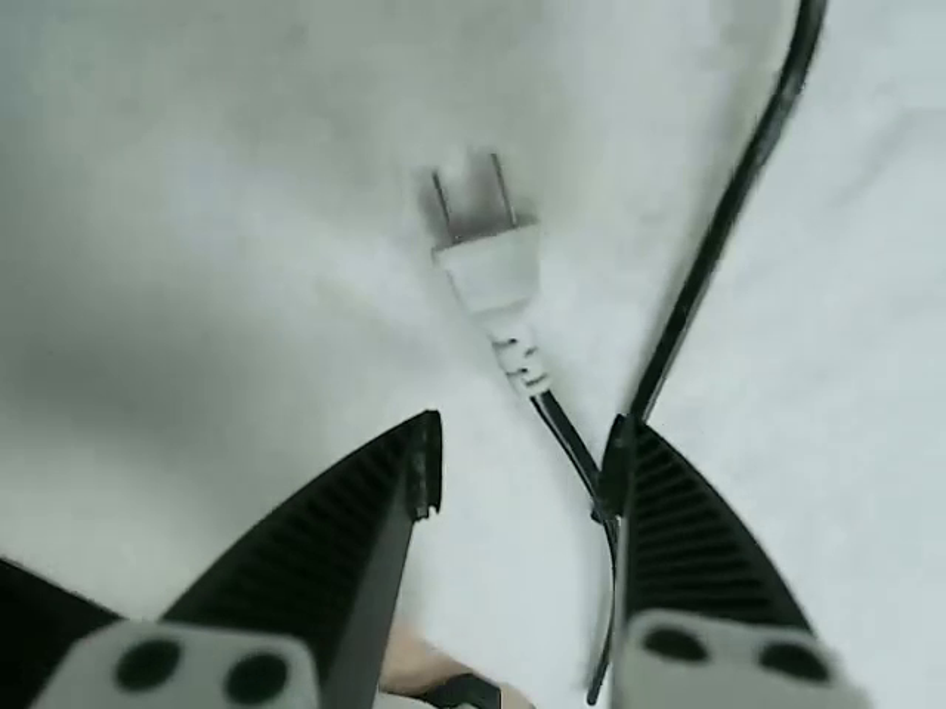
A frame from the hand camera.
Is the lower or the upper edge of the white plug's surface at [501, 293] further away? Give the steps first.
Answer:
Normal (right, down, forward): x=0.01, y=0.46, z=-0.89
Result: Lower
